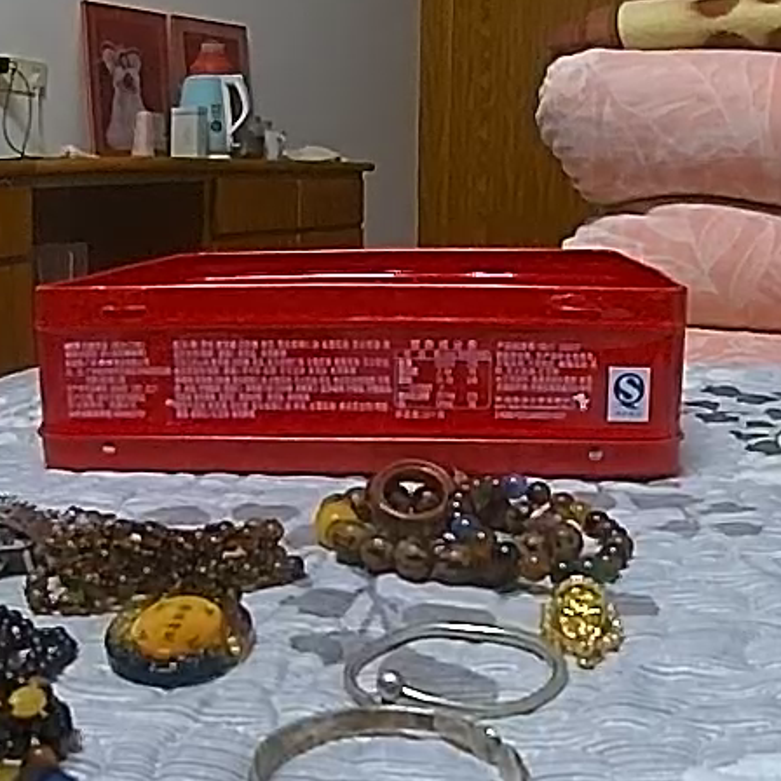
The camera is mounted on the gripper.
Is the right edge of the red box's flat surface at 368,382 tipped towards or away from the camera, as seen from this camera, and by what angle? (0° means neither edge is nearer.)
Towards by 6 degrees.
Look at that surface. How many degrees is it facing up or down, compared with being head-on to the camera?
Down by 10 degrees.
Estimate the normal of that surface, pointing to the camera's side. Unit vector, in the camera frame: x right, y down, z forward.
(-0.08, 0.17, -0.98)
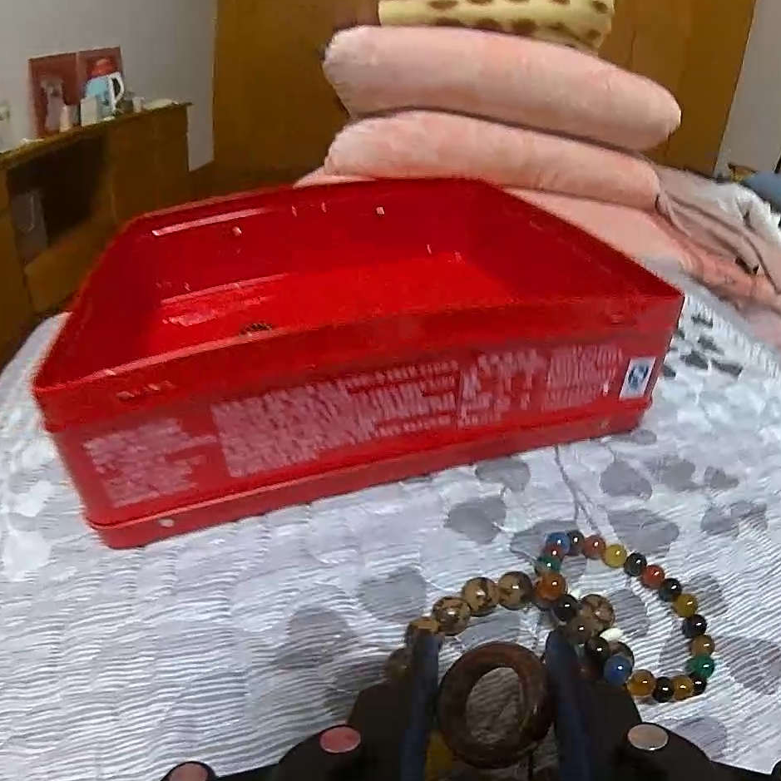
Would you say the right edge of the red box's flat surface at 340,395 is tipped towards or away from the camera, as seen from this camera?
Away.
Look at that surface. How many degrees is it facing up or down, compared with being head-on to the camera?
Down by 33 degrees.
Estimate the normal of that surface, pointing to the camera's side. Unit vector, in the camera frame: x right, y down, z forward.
(0.30, 0.52, -0.80)
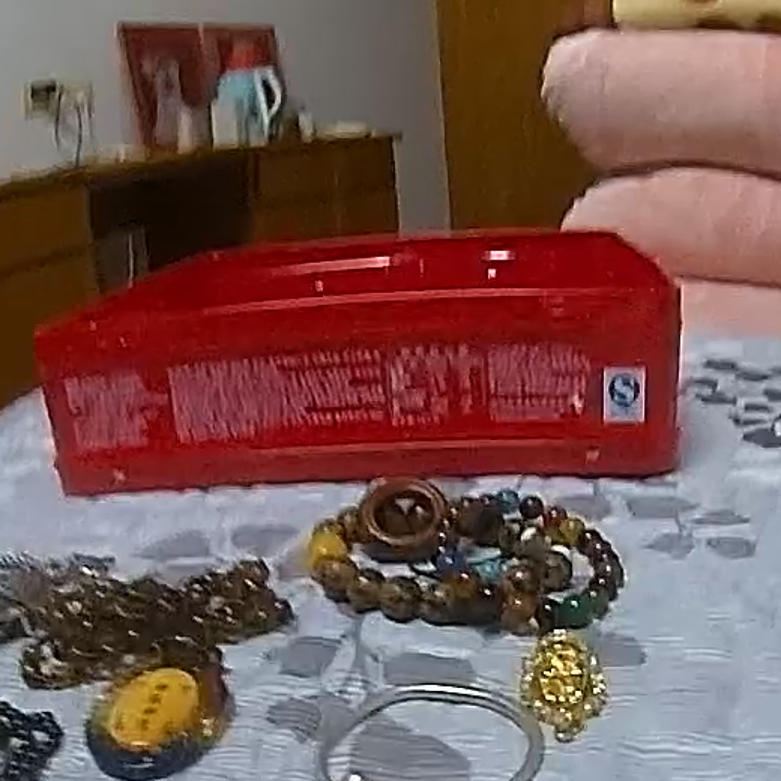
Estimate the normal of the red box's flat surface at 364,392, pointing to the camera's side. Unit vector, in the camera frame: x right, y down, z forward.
(-0.12, 0.24, -0.96)
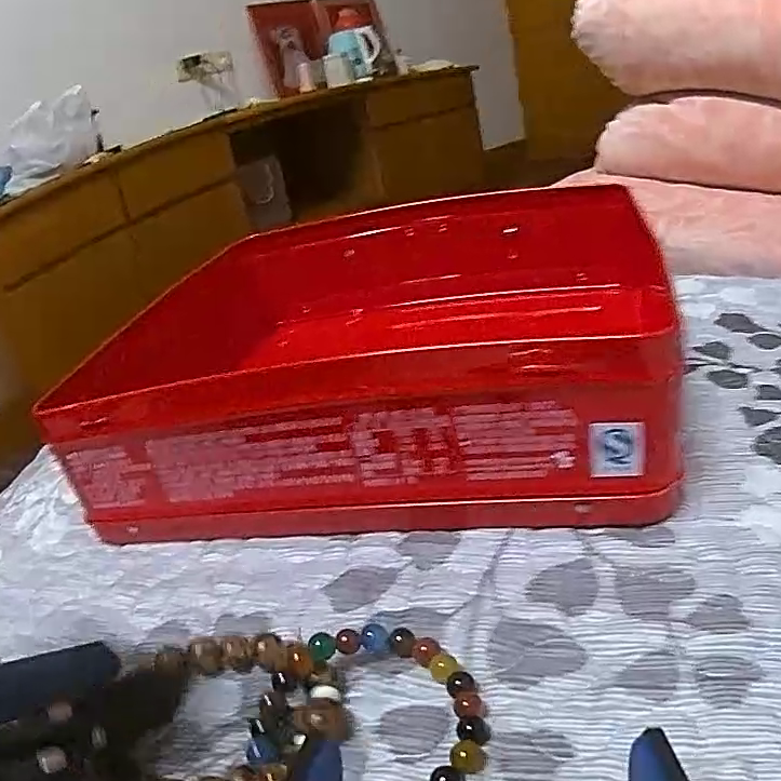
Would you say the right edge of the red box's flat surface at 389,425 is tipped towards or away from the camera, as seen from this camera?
Towards.
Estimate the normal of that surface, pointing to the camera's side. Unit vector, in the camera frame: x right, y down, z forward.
(-0.23, 0.47, -0.85)
